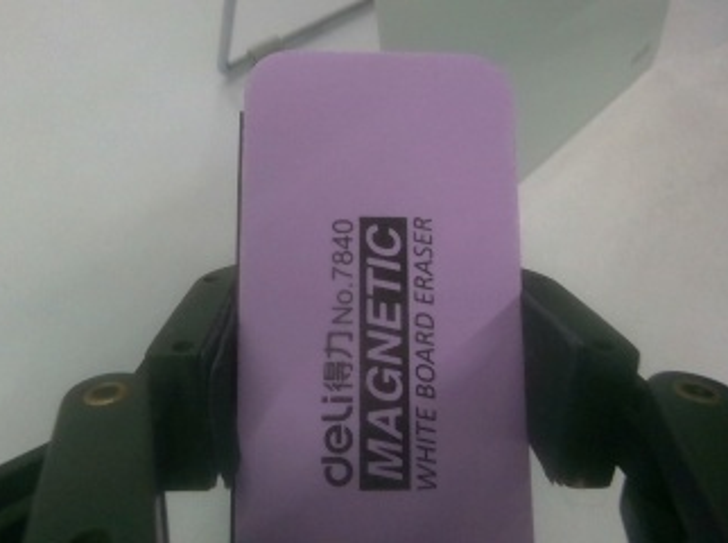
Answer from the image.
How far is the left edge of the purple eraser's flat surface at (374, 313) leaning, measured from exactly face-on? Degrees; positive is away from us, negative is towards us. -8
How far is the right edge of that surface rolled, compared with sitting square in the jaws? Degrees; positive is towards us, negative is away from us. -2
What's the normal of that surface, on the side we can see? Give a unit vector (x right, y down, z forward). (0.12, -0.11, -0.99)
